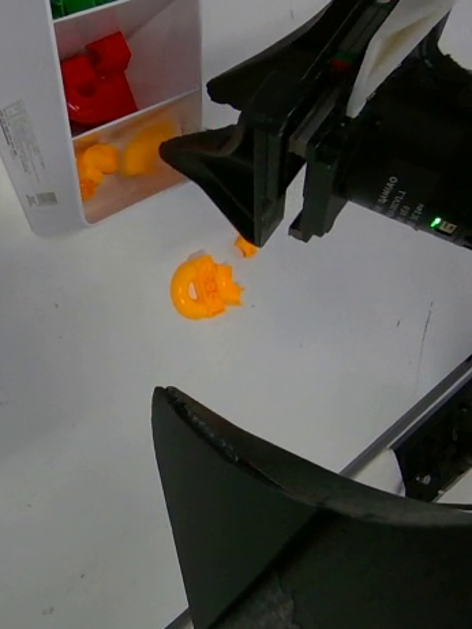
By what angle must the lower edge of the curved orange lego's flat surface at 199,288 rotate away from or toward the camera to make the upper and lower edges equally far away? turn it toward the camera by 5 degrees
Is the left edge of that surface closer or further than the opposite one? closer
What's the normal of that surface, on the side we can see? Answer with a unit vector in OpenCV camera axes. (0.51, 0.12, -0.85)
